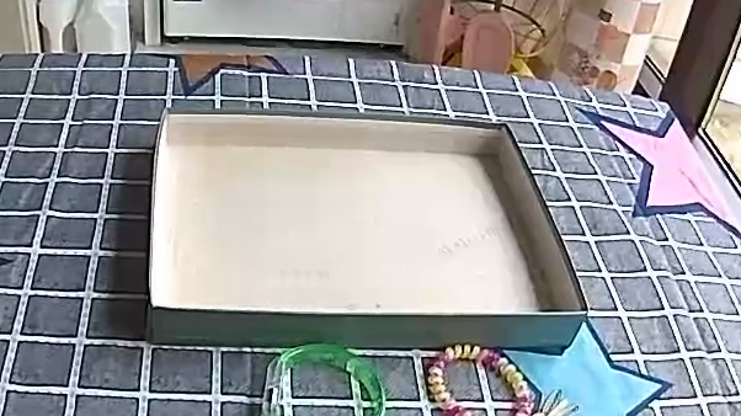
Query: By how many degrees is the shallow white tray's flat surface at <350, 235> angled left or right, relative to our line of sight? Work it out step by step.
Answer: Normal (right, down, forward): [0.17, -0.74, -0.65]
Result: 13° right.
